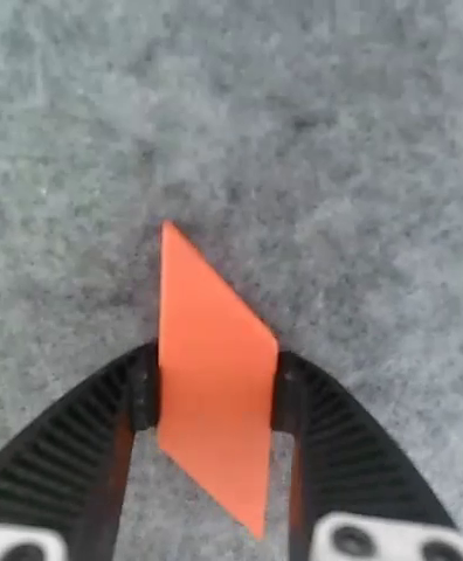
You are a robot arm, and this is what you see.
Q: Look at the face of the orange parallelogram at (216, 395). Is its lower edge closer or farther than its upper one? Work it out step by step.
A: Normal (right, down, forward): (0.02, 0.24, -0.97)
Result: farther
